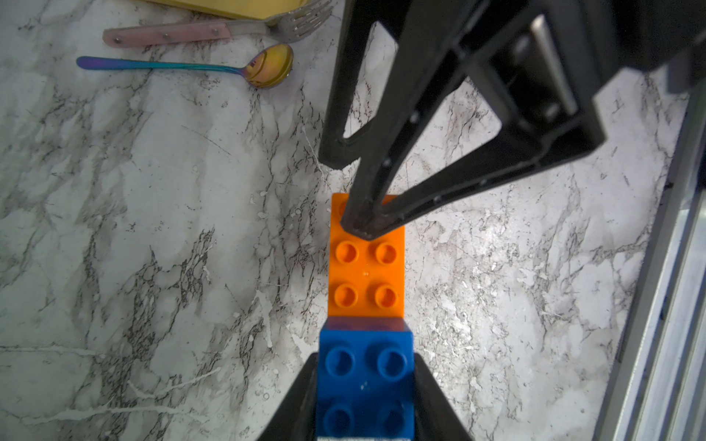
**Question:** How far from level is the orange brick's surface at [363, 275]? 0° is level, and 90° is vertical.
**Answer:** 5 degrees

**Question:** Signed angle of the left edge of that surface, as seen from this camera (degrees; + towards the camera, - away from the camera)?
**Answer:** 3

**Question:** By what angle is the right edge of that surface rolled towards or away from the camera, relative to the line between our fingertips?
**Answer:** 2 degrees away from the camera

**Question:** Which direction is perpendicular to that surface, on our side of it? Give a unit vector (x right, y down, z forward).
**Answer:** [0.01, -0.18, -0.98]

